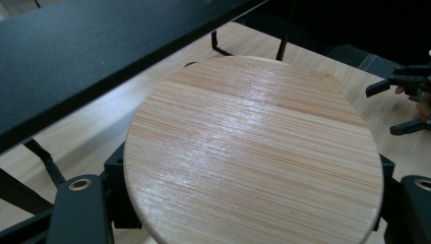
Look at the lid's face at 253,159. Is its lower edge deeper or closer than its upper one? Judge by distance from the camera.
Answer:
closer
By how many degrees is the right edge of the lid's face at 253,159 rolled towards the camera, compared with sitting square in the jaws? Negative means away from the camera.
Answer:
0
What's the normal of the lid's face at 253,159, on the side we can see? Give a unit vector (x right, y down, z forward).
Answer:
x=0.00, y=-0.60, z=-0.80
